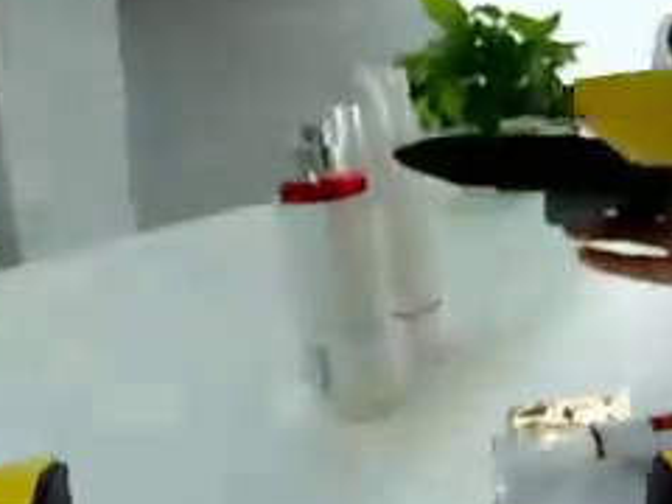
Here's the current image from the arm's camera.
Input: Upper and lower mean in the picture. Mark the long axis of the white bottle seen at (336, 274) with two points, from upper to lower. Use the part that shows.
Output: (313, 128) and (359, 420)
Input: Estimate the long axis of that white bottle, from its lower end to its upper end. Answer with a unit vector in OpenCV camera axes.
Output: [-0.15, -0.97, -0.17]
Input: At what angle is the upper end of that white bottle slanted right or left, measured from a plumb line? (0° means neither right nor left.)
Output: Left by 1 deg.
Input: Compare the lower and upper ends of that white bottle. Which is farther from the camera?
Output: Lower.
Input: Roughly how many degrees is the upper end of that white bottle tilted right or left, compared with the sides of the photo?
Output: Left by 9 deg.
